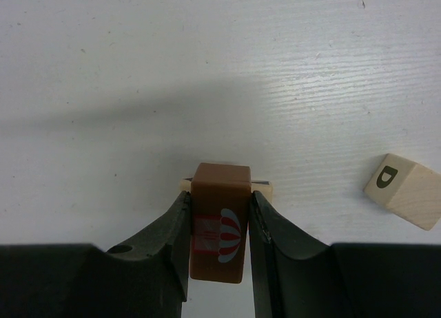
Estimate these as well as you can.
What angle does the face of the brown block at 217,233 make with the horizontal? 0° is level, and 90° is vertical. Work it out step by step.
Normal (right, down, forward): x=-0.10, y=0.27, z=-0.96
Up: x=-0.10, y=0.18, z=-0.98
Result: 5 deg.

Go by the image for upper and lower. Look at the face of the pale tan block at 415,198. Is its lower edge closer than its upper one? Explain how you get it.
Normal (right, down, forward): x=-0.10, y=0.19, z=-0.98
Result: No.

